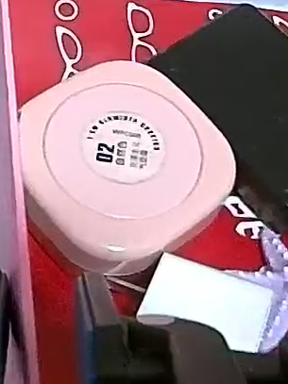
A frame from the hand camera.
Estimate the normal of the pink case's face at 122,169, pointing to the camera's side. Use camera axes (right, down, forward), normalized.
x=0.19, y=-0.46, z=-0.87

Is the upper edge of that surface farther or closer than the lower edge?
farther

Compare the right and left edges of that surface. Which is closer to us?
left

